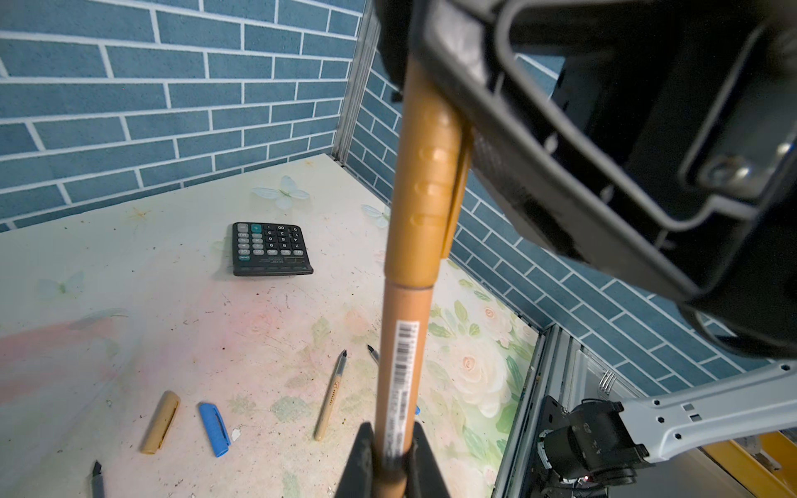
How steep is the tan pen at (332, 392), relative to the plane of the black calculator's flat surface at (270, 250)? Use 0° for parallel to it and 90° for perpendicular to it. 7 degrees
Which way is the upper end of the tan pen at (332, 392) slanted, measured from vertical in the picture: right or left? Right
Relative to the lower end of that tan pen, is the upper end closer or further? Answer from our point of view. Further
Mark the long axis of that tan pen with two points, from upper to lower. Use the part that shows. (345, 349) and (317, 440)
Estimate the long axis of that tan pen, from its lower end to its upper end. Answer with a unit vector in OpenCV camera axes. (0.16, -0.64, 0.75)
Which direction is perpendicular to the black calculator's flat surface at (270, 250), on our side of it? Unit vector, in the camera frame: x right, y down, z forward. (0.35, -0.76, -0.55)
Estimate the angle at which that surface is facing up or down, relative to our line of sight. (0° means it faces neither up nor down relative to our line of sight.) 49 degrees up
